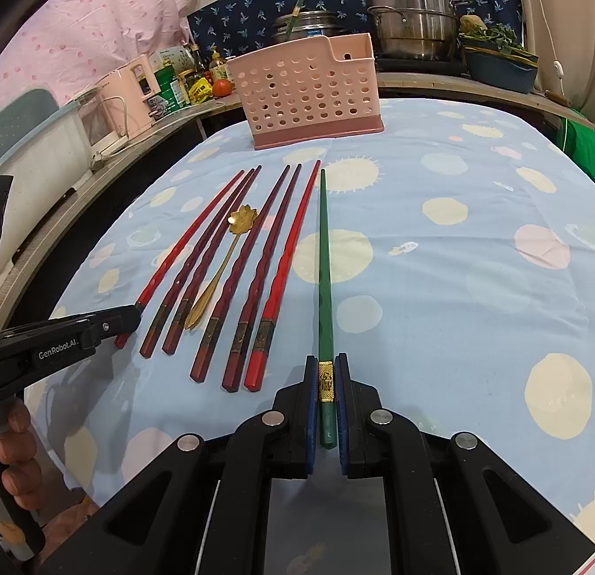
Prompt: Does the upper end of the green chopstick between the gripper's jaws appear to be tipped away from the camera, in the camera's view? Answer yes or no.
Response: Yes

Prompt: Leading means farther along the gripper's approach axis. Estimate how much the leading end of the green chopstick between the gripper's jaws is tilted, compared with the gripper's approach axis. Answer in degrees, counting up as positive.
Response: 34

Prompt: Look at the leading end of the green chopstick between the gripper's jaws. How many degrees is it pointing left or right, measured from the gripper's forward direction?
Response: 1° left

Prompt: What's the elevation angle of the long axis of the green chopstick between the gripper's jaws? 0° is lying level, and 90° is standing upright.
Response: 3°

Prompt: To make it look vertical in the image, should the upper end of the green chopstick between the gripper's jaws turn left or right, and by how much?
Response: Turn it 1° right

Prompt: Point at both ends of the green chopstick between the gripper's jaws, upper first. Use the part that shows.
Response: (322, 169) and (328, 449)

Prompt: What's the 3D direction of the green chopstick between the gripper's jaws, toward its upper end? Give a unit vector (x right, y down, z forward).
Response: x=0.05, y=-0.73, z=0.69

